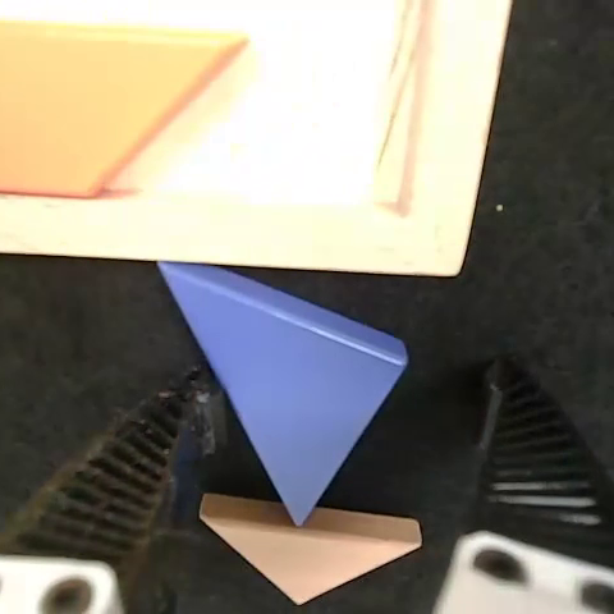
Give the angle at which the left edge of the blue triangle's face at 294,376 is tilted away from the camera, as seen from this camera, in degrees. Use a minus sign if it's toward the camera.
-1
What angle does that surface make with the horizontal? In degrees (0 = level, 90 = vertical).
3 degrees.
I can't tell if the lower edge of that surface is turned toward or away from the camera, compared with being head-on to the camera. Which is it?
Away.
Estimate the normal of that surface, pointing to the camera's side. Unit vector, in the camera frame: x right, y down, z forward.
(0.04, 0.43, -0.90)
